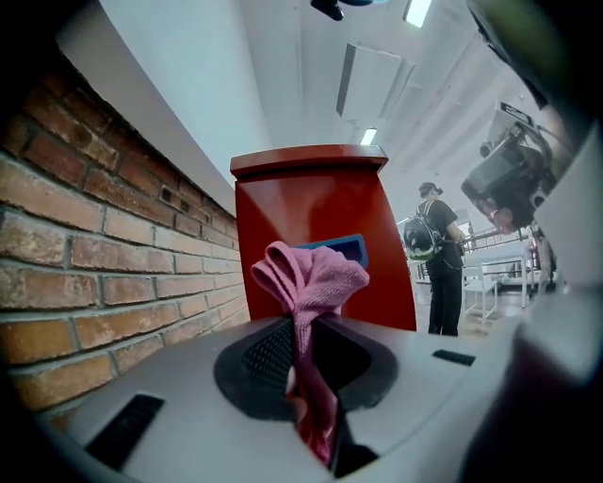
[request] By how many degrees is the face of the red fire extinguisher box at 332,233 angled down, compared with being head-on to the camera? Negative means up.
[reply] -15
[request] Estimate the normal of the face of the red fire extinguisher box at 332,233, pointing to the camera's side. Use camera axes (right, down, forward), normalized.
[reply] [-0.01, -0.19, -0.98]
